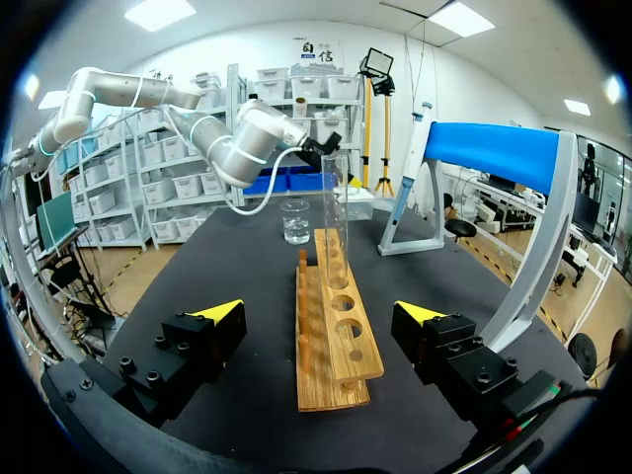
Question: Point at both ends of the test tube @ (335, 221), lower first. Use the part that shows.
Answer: (337, 288) and (332, 154)

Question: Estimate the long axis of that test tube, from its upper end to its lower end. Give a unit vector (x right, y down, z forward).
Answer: x=0.07, y=0.92, z=0.38

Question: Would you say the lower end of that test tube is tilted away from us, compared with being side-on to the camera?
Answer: Yes

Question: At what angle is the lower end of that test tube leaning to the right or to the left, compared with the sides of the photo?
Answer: 2° right

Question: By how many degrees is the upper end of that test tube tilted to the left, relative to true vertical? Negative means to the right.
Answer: 3

